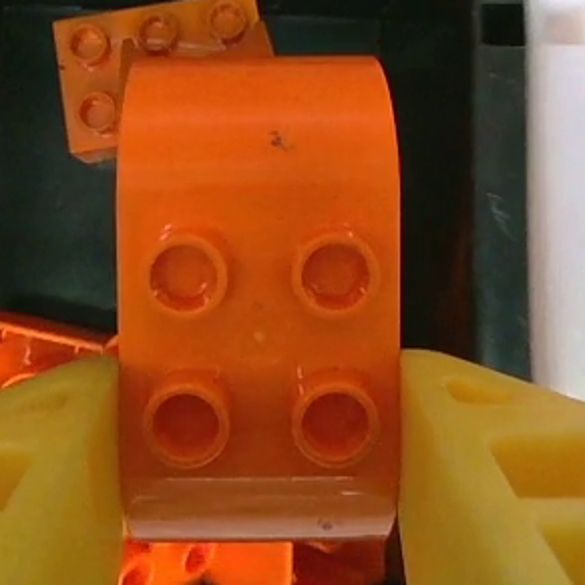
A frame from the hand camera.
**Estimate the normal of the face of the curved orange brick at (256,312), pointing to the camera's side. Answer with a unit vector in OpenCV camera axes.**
[0.06, 0.23, -0.97]

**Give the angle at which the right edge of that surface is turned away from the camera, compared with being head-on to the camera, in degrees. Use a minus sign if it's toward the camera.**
1

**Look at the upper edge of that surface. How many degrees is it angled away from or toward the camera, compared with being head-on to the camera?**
15° toward

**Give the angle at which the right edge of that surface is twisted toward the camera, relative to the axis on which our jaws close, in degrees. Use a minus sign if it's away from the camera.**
-1

